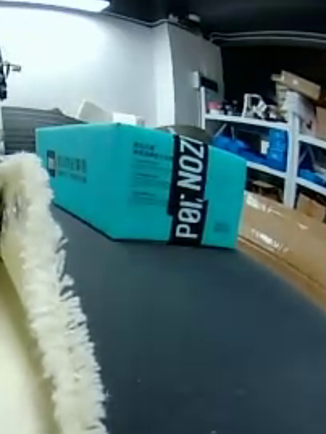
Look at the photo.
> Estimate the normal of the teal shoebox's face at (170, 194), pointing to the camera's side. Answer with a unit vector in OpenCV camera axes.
[0.57, 0.24, -0.79]
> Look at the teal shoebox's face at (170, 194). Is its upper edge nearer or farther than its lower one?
nearer
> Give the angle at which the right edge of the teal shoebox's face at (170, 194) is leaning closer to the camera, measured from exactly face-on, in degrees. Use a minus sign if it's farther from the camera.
-37
